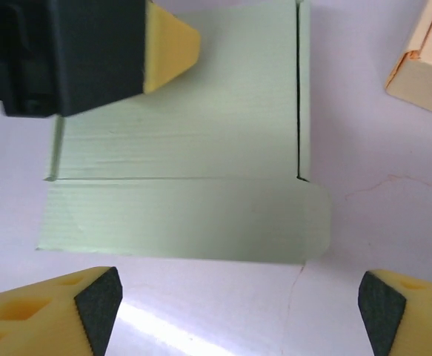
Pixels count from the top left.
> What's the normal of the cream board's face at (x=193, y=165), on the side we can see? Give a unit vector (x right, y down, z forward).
[-0.28, -0.21, -0.94]
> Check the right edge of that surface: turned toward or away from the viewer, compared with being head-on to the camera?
toward the viewer
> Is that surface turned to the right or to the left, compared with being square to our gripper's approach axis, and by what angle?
15° to the left
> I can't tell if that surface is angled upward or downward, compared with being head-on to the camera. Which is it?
upward
